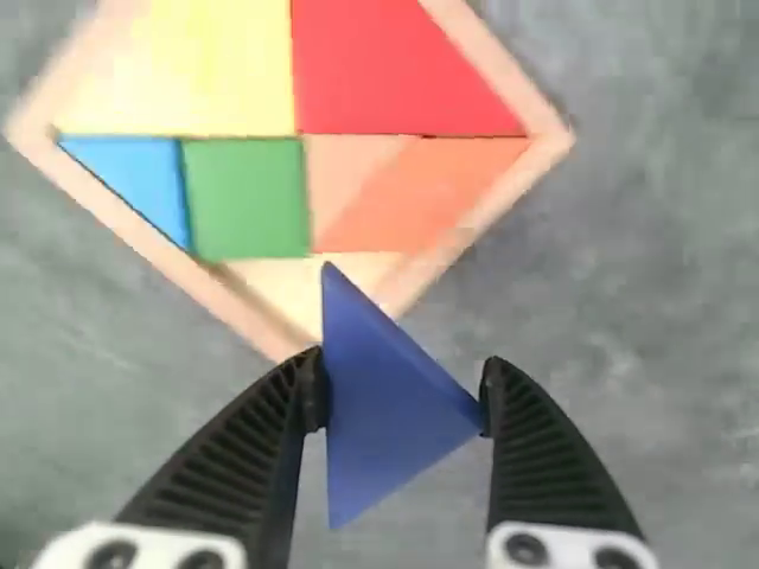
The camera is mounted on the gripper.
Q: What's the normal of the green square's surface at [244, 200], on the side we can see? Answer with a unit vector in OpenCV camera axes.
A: (0.03, 0.30, -0.95)
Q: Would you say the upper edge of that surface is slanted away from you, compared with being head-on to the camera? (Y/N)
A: N
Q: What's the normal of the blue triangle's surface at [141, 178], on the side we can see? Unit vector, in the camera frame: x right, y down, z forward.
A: (0.00, 0.32, -0.95)
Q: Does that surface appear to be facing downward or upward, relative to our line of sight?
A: Down
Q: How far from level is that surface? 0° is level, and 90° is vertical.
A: 2°
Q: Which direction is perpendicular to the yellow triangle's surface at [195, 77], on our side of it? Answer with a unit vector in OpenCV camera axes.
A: (0.02, 0.31, -0.95)
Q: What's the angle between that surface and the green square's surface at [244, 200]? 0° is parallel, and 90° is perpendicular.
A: 1°
